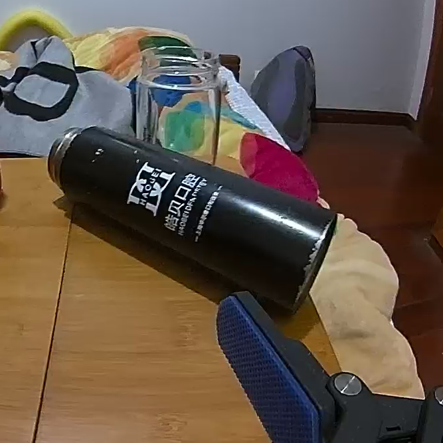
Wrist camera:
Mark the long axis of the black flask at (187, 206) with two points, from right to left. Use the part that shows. (318, 272) and (52, 143)
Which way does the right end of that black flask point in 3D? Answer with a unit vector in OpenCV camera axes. x=0.85, y=0.41, z=-0.33
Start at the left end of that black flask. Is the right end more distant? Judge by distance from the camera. no
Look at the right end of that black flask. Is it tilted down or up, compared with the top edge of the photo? down
